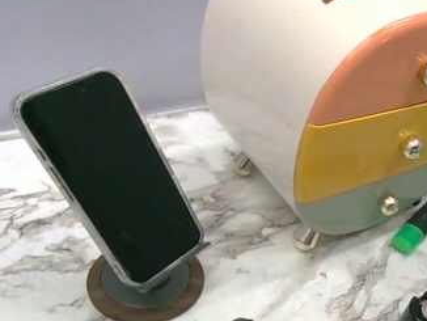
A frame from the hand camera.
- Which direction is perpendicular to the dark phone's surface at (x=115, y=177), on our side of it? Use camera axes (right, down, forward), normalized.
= [0.59, -0.02, -0.80]
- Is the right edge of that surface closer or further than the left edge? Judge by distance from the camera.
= further
